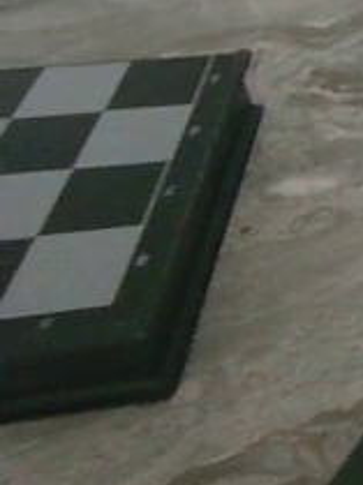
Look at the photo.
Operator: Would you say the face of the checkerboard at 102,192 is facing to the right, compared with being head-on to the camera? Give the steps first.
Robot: Normal (right, down, forward): (-0.26, -0.67, -0.69)
Result: no
